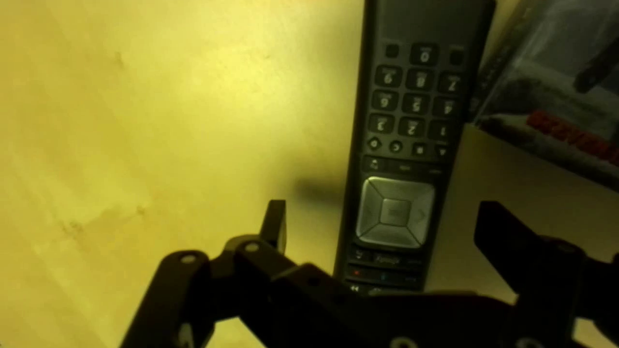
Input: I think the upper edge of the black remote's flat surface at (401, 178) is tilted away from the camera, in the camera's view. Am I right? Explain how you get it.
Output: Normal (right, down, forward): (-0.10, 0.32, -0.94)
Result: Nope.
